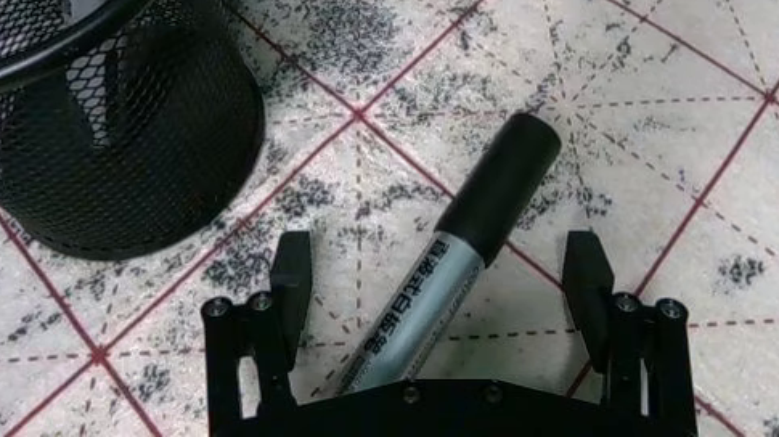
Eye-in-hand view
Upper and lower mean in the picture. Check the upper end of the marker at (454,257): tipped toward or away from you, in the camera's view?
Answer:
away
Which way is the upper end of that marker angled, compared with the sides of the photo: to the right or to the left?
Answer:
right
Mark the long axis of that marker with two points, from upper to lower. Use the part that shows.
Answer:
(540,120) and (358,409)
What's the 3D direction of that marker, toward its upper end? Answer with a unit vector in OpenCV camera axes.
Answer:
(0.57, -0.79, 0.24)
